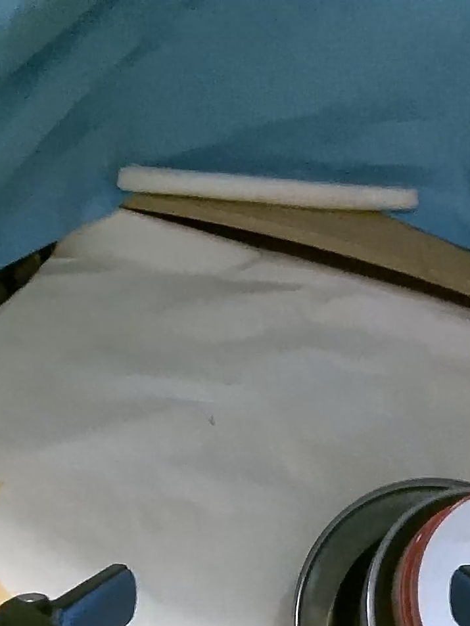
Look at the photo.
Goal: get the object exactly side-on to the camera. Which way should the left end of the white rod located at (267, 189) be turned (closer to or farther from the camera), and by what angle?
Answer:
Turn it 2° farther from the camera.
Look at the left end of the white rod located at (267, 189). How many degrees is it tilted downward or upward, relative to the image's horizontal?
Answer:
5° up.
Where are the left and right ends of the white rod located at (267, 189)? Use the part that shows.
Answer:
(117, 184) and (417, 210)
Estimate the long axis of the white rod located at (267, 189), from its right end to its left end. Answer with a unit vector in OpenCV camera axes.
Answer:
x=-1.00, y=-0.07, z=0.01
